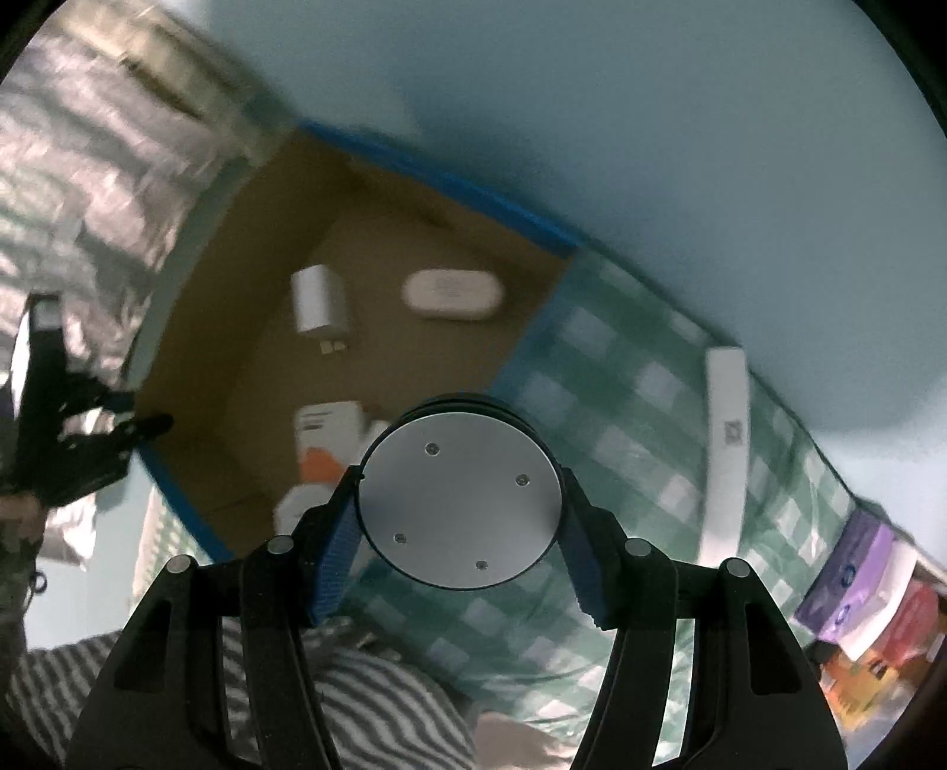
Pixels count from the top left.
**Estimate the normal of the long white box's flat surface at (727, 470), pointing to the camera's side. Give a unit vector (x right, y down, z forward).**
[-0.13, -0.04, -0.99]

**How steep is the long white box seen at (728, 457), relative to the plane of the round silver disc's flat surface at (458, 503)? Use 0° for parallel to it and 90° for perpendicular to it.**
6 deg

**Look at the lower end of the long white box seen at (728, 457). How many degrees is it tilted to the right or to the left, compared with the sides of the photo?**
3 deg to the left

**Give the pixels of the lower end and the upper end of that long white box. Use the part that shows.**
(714, 567) and (725, 346)

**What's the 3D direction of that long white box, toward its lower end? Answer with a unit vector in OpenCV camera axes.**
[0.03, 1.00, -0.05]

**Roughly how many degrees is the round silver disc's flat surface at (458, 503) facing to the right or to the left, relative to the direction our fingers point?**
5 deg to the left

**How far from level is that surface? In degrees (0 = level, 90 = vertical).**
8 deg

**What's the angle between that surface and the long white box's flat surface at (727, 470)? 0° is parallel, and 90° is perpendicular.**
7 deg

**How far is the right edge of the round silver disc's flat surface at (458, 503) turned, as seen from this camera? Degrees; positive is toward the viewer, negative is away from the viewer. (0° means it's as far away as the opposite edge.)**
5

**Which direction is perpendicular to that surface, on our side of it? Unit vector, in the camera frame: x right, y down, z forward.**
[-0.05, 0.06, -1.00]

